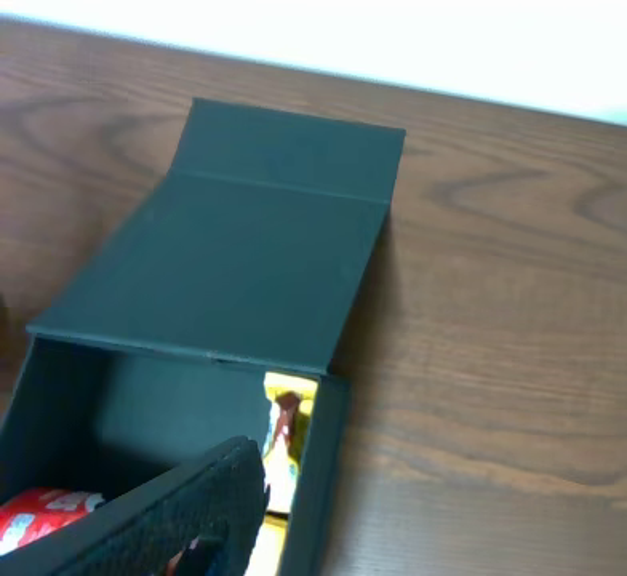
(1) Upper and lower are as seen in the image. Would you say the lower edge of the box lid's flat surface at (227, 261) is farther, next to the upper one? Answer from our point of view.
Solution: No
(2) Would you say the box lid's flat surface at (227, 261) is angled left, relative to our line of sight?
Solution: Yes
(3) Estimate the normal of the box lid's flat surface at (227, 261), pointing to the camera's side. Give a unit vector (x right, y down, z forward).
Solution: (-0.14, -0.67, -0.73)
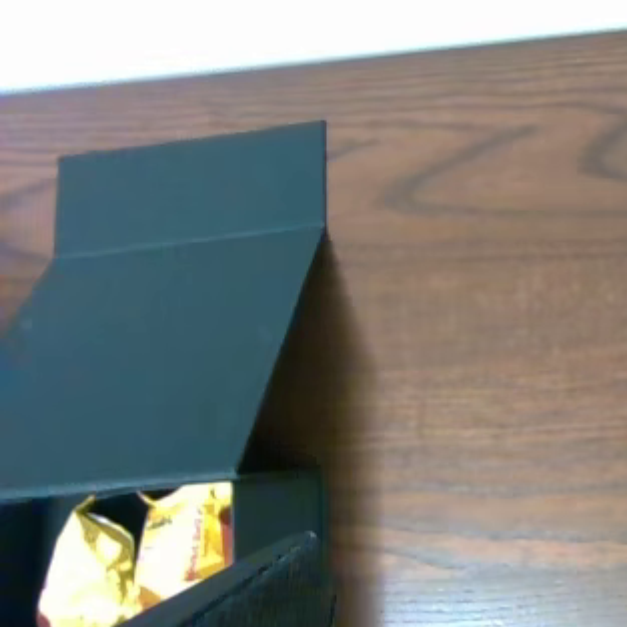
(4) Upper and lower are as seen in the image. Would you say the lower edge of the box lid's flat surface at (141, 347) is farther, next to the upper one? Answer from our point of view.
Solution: No
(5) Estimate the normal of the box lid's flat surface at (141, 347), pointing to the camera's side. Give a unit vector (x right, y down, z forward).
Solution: (-0.46, -0.63, -0.63)
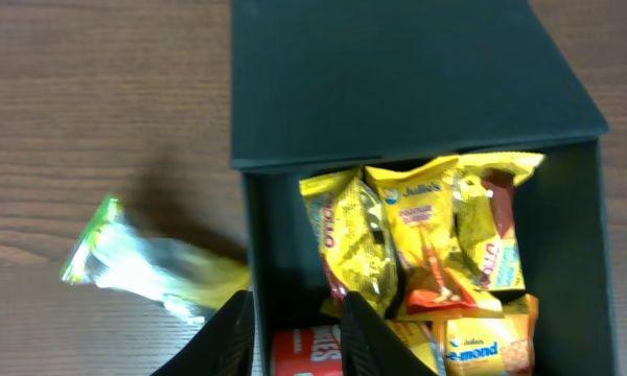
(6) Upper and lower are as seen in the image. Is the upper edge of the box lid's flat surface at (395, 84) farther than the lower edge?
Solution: Yes
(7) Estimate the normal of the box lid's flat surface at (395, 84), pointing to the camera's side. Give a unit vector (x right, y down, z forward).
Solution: (0.01, -0.44, -0.90)
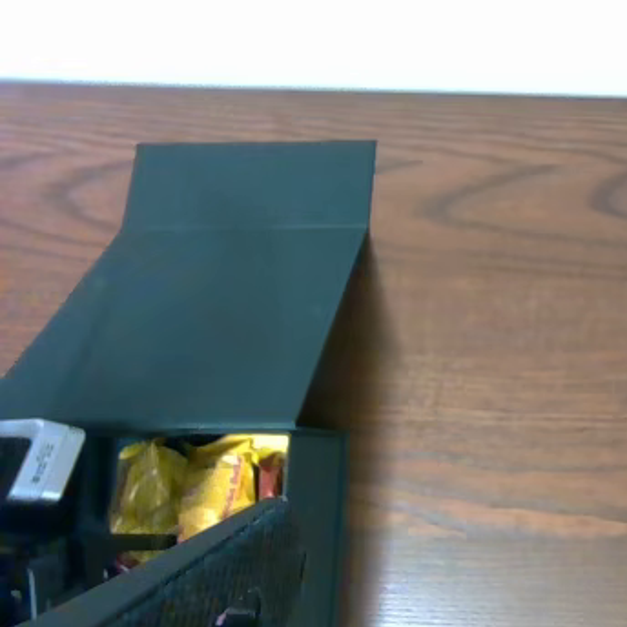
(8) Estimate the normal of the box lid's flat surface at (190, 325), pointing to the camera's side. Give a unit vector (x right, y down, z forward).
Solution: (-0.31, -0.67, -0.67)
